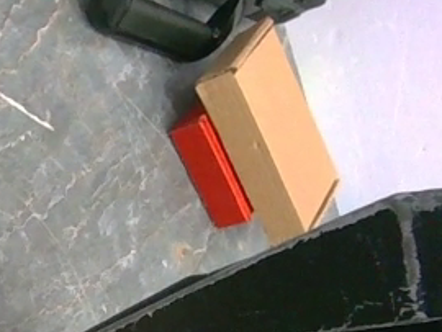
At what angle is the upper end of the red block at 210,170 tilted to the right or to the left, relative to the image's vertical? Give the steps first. Ends: upper 181,115; lower 238,225
Result: left by 28 degrees
